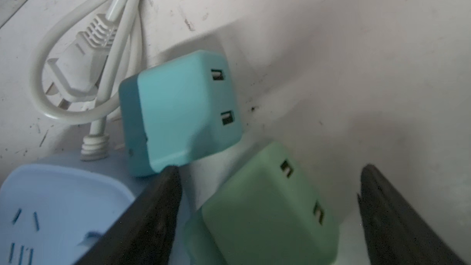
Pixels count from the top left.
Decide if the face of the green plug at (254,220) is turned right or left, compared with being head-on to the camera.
Left
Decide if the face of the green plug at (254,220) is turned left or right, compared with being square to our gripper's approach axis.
Left
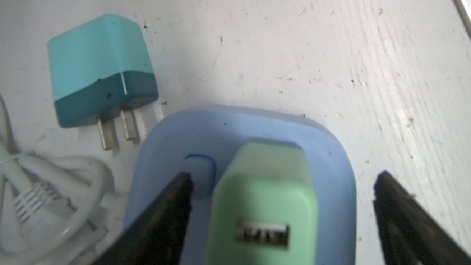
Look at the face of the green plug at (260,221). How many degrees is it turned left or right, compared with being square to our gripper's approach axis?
Left by 4°
